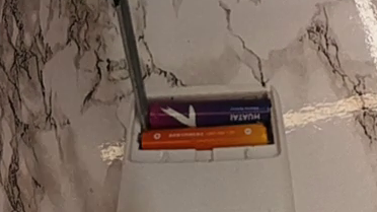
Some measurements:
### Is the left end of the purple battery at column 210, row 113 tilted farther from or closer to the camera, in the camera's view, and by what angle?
3 degrees farther from the camera

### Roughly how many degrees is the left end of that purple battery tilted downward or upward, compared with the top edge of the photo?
3 degrees downward

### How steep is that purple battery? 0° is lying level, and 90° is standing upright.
7 degrees

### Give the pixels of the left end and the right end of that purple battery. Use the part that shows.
column 149, row 116 and column 271, row 110

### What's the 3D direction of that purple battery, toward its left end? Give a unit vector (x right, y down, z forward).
x=-0.99, y=0.05, z=0.11

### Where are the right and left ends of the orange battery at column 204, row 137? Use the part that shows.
column 267, row 133 and column 141, row 140

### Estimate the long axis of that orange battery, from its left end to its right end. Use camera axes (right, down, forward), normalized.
x=0.99, y=-0.06, z=-0.13

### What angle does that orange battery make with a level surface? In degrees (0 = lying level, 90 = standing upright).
5 degrees

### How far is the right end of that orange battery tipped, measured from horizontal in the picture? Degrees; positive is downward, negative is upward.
-3

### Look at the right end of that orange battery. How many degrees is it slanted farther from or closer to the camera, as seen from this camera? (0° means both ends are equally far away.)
6 degrees closer to the camera

